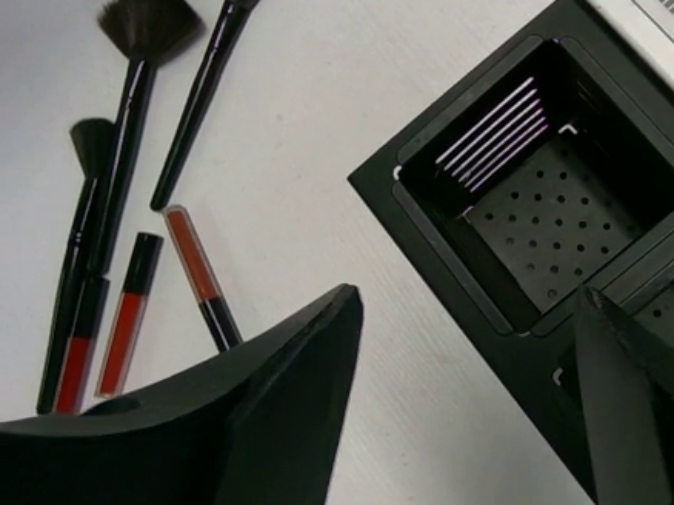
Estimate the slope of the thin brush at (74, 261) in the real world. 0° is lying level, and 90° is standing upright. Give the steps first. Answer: Ends: upper (102, 118); lower (45, 413)
Axis, lower to upper (right, down, forward): [0.15, -0.99, 0.01]
Up: [-0.41, -0.09, -0.91]
Result: 1°
